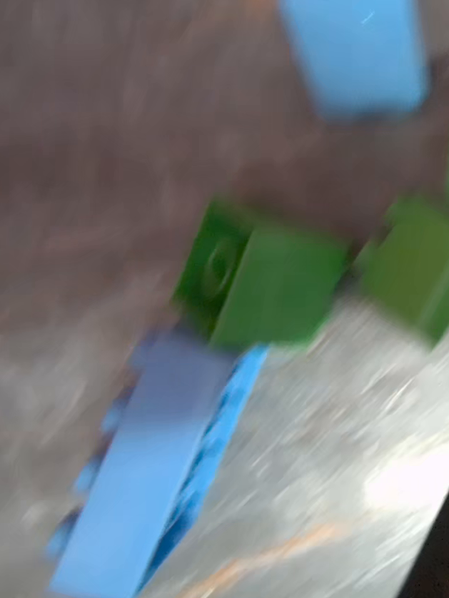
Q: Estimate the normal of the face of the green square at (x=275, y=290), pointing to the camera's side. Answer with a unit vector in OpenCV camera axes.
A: [0.36, 0.37, -0.85]
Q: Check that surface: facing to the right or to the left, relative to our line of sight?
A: Right
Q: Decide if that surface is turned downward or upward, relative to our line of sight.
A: Down
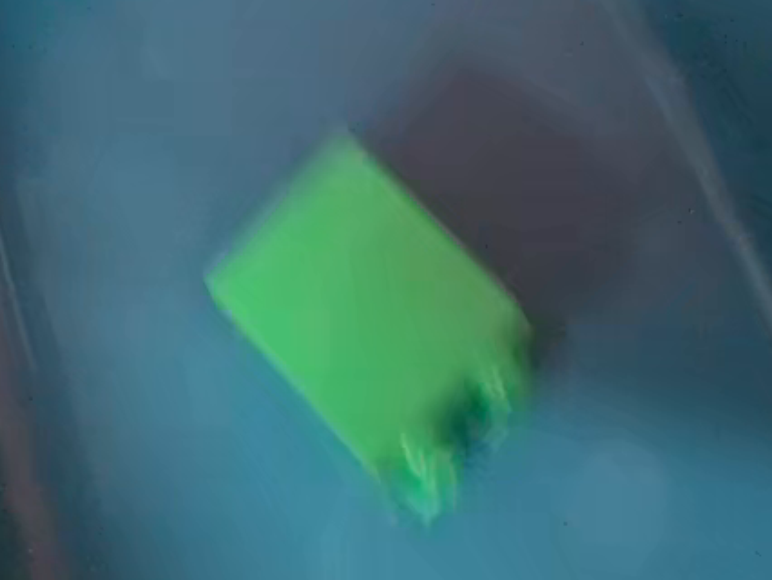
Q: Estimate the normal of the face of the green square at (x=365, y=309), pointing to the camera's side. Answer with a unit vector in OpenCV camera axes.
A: [-0.13, -0.21, -0.97]
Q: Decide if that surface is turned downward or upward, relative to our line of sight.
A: Up
